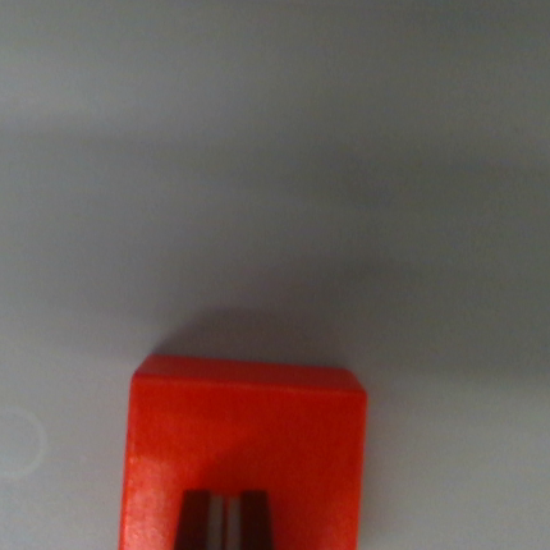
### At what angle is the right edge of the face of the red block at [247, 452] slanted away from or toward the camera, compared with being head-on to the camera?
1 degree away

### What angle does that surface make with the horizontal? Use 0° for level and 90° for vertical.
3 degrees

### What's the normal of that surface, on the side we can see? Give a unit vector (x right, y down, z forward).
x=0.05, y=0.04, z=-1.00

